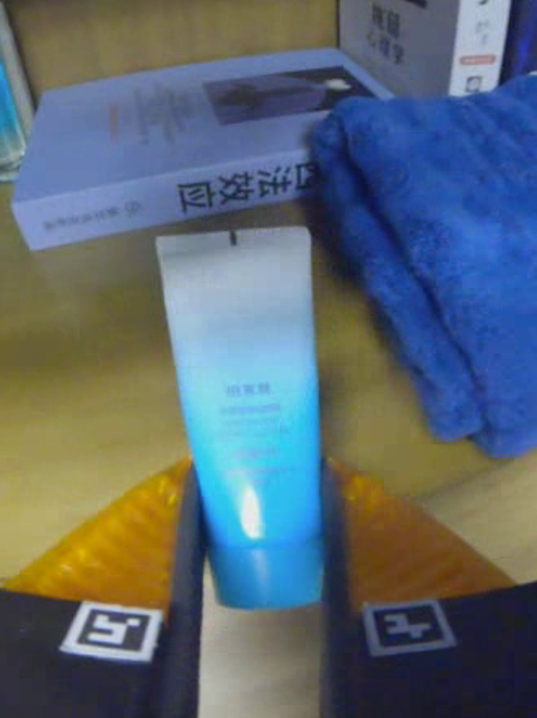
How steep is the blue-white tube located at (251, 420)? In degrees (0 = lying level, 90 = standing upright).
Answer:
38°
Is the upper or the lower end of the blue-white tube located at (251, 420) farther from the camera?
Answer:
the lower end
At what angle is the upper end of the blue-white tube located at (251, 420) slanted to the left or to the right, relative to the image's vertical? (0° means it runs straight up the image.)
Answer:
to the left by 6°
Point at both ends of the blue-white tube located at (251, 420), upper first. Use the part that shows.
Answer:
(231, 230) and (274, 608)
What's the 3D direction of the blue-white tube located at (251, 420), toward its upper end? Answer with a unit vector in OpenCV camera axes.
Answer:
x=-0.09, y=-0.99, z=-0.11
